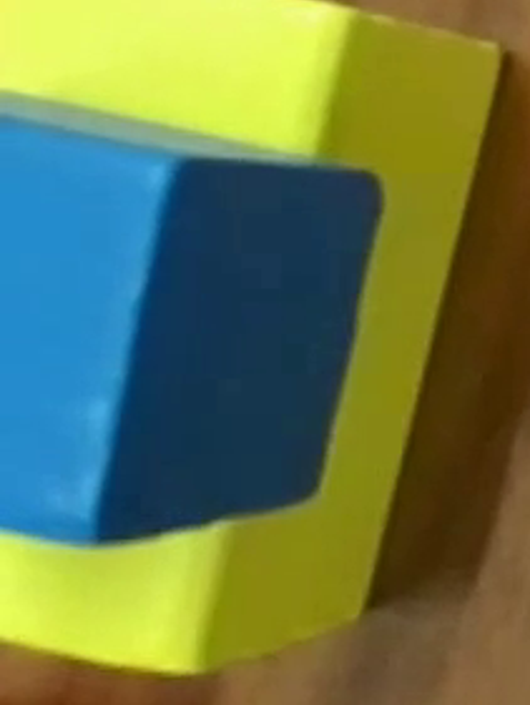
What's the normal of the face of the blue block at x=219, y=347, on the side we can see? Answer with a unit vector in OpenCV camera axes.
x=0.86, y=0.23, z=-0.45
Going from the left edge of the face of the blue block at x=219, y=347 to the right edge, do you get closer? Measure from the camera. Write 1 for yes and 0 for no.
0
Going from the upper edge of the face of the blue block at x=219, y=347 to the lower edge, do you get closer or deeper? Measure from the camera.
Deeper.
